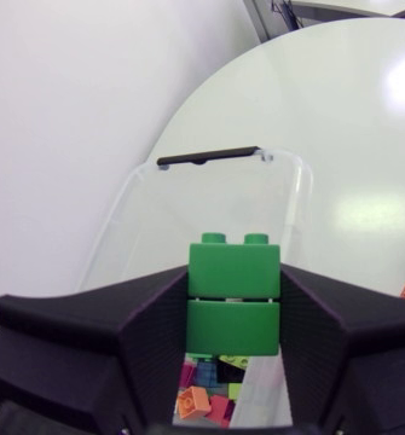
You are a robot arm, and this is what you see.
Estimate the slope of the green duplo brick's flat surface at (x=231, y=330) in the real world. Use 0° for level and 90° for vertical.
33°

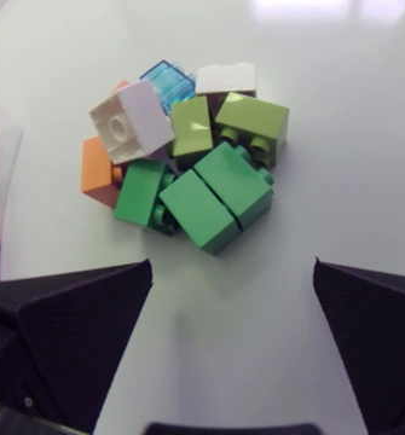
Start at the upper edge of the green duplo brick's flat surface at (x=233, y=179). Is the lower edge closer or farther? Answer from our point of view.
Closer

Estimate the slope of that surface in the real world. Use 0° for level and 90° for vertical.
1°

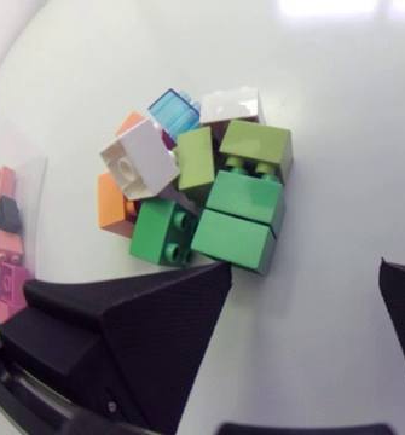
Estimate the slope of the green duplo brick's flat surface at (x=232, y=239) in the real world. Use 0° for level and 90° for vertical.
2°

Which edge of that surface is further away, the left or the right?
The left edge

